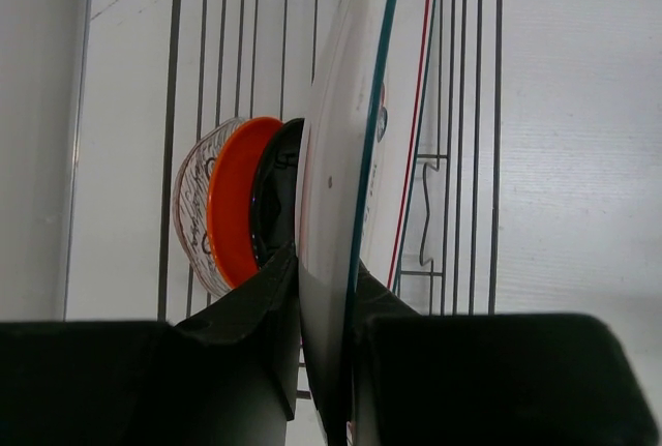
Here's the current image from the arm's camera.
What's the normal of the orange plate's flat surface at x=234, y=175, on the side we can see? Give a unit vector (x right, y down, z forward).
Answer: [0.81, -0.04, -0.59]
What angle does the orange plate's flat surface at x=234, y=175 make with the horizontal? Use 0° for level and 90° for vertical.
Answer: 62 deg
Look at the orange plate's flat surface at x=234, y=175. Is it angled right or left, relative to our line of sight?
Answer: Right
